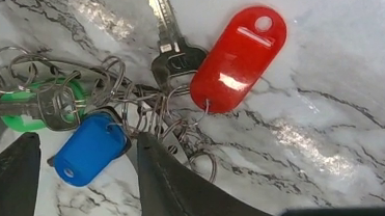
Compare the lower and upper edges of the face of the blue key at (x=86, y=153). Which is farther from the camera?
the lower edge

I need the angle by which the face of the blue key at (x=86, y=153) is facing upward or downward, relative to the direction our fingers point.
upward by 24°

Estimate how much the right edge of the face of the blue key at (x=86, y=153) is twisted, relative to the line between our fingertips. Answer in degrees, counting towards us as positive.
25

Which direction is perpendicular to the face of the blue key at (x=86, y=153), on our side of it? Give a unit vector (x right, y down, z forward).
x=-0.24, y=0.44, z=-0.87

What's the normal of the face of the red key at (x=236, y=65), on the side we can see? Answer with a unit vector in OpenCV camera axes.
x=-0.02, y=0.45, z=-0.89

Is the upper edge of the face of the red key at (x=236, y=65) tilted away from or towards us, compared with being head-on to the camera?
towards us

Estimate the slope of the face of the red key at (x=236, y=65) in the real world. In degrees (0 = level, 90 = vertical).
7°

